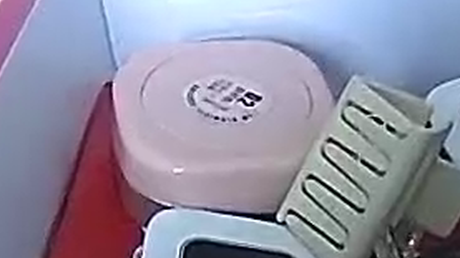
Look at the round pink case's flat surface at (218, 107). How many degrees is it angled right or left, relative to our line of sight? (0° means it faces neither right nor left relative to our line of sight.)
4° right

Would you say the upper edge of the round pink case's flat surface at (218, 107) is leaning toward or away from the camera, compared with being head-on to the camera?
Away from the camera

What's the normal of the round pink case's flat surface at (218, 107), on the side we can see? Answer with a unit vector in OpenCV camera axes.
x=0.05, y=-0.77, z=-0.63

